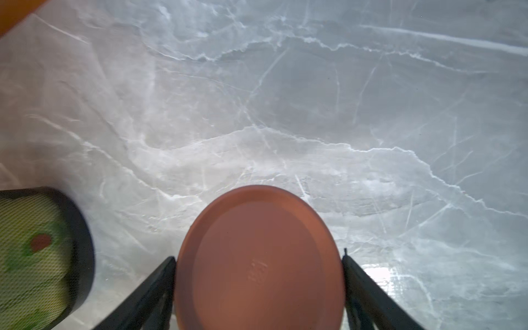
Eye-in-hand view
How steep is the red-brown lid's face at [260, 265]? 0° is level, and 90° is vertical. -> 13°
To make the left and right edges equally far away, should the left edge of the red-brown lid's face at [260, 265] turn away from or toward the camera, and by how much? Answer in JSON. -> {"turn": "toward", "degrees": 6}
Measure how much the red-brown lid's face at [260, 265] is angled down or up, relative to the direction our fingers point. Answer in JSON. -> {"direction": "up", "degrees": 33}
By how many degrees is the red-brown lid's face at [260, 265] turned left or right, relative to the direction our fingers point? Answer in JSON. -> {"direction": "left", "degrees": 8}
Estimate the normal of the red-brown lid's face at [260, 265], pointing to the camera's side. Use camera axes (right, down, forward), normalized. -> (-0.09, -0.09, -0.99)
